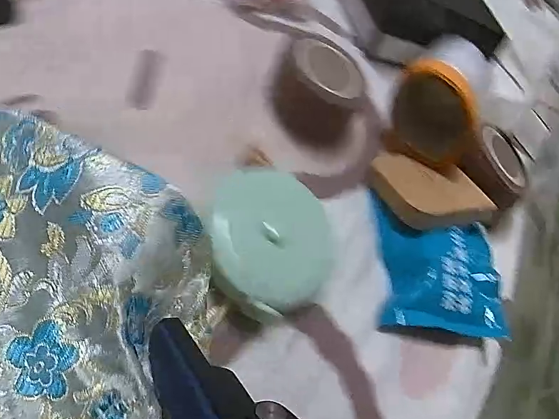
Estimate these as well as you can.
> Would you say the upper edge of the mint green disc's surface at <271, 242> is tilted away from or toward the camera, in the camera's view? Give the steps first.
Normal (right, down, forward): x=0.41, y=-0.49, z=-0.77
Result: away from the camera
